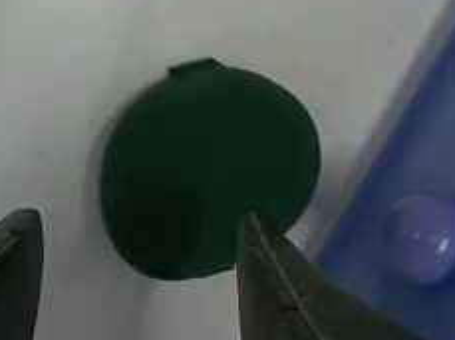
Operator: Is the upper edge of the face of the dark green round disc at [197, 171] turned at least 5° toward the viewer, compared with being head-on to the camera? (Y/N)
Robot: Y
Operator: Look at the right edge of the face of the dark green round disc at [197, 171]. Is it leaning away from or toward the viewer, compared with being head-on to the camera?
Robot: Away from the viewer
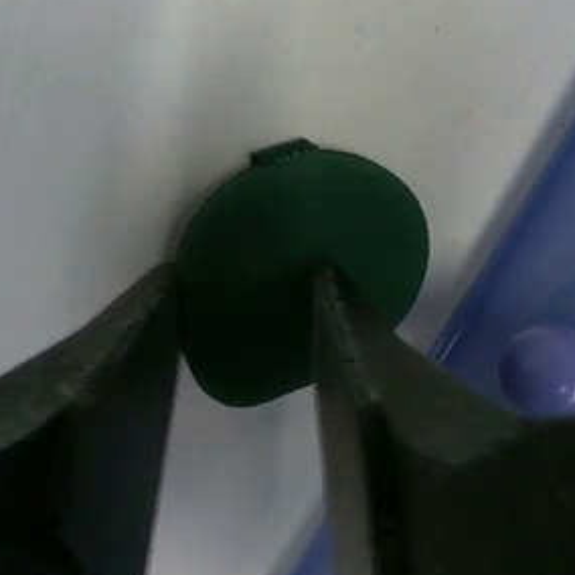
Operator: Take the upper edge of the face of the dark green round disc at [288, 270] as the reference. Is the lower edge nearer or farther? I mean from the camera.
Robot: Farther
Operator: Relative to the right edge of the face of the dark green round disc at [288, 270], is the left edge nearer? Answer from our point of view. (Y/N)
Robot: Y
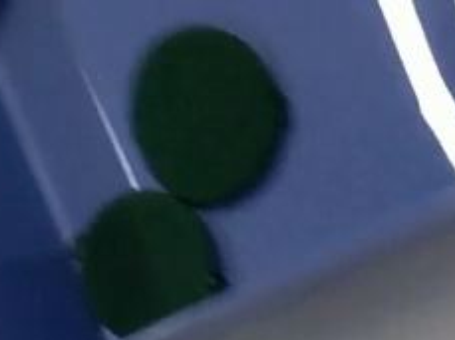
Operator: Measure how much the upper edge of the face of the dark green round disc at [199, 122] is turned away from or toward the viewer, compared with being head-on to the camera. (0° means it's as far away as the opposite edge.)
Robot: Away from the viewer by 13°
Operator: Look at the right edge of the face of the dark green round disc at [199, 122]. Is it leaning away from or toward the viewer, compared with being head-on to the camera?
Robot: Toward the viewer
